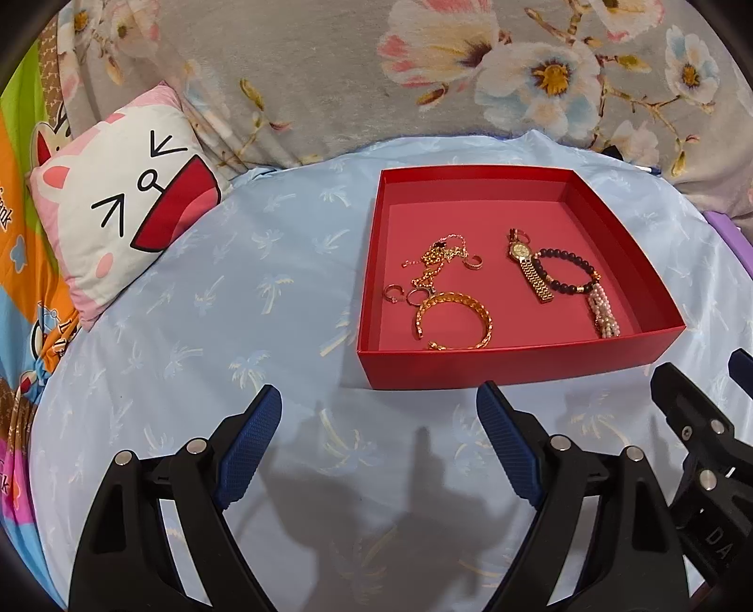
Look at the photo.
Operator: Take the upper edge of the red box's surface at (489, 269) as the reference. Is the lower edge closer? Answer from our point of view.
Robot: Yes
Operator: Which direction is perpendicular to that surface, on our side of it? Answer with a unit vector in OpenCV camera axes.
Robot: [-0.15, -0.63, -0.76]
